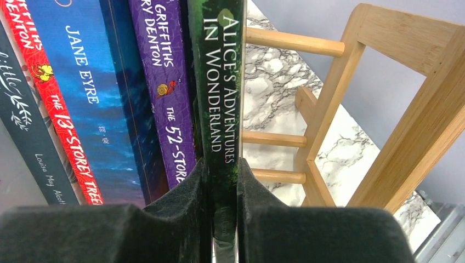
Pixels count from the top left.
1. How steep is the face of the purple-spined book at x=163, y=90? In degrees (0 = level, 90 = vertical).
46°
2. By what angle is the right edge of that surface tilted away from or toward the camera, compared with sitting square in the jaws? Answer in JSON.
{"direction": "toward", "degrees": 5}
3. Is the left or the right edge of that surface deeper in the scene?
Left
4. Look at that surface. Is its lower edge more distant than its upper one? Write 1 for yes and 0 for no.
1
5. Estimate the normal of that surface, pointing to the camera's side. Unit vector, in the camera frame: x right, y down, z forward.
(-0.10, 0.55, -0.83)
